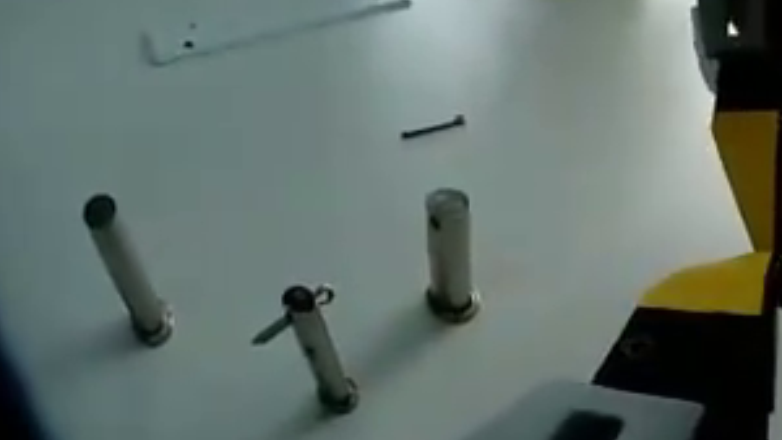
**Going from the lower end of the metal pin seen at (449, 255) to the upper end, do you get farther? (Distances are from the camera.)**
No

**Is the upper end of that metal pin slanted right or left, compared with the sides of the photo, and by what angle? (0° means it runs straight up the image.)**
Left by 4°

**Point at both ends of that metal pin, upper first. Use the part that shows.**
(446, 189) and (455, 321)

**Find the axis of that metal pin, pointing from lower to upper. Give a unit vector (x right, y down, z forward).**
x=-0.05, y=-0.75, z=-0.66

